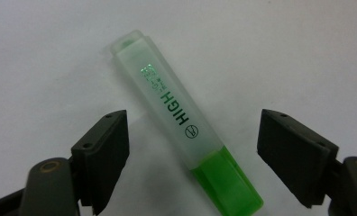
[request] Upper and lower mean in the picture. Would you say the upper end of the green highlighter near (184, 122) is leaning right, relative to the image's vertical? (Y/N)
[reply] N
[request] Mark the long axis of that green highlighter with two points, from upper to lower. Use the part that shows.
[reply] (124, 35) and (249, 215)
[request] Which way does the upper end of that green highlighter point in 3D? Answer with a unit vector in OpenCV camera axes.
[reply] [-0.57, -0.82, 0.00]
